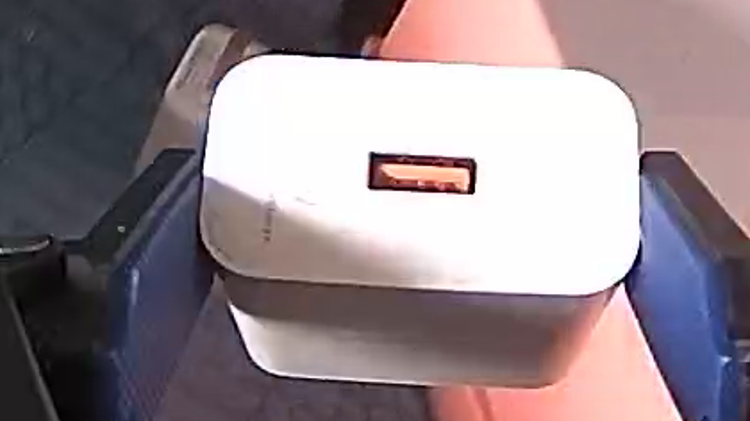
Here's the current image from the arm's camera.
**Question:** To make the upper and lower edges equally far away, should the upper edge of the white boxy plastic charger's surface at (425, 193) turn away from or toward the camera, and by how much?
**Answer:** Turn it toward the camera by 14 degrees.

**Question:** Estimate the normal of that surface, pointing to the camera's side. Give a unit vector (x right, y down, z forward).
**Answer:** x=-0.03, y=-0.23, z=-0.97

